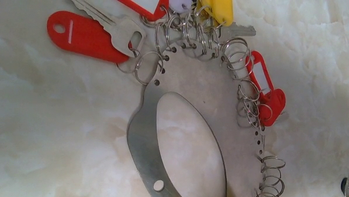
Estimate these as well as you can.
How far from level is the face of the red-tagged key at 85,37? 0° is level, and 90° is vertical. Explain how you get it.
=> Normal (right, down, forward): (0.57, -0.12, -0.81)
Up: (0.49, -0.09, -0.87)
Result: 6 degrees
